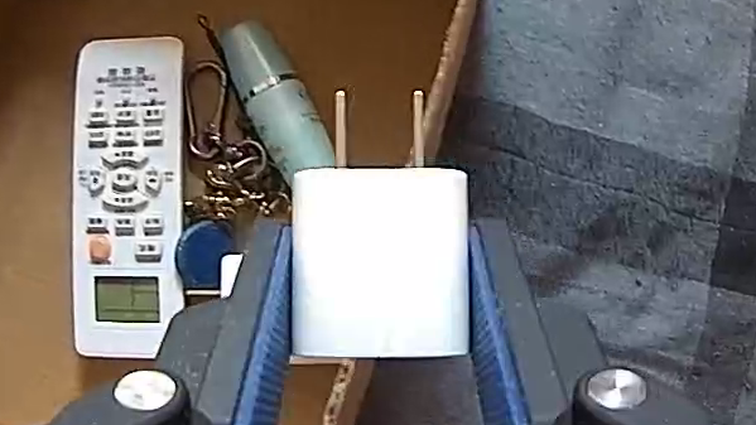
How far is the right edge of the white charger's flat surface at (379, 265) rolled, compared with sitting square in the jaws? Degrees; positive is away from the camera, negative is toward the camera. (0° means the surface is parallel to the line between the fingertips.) 0
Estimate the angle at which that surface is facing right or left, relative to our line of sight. 0°.
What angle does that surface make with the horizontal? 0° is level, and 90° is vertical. 2°.
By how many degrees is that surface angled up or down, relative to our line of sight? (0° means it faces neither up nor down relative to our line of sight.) 4° up.
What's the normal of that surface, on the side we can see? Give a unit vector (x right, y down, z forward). x=0.00, y=-0.14, z=-0.99
